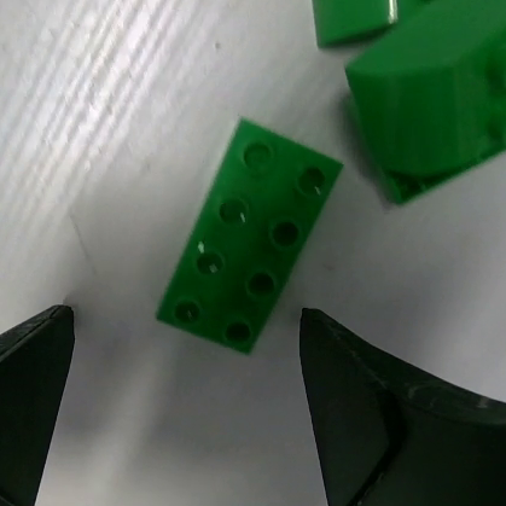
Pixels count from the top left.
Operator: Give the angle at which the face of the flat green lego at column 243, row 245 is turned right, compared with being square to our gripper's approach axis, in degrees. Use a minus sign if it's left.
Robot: -1
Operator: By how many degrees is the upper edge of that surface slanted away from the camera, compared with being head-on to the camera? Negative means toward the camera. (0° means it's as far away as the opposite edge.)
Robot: -11
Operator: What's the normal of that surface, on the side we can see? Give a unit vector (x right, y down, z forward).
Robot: x=0.07, y=0.21, z=-0.98
